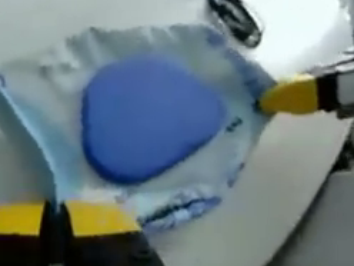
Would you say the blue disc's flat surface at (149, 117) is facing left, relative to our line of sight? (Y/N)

N

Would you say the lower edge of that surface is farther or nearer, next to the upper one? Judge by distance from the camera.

Nearer.

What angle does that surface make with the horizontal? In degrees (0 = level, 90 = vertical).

1°.

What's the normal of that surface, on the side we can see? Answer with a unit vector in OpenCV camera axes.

[0.56, -0.44, -0.70]

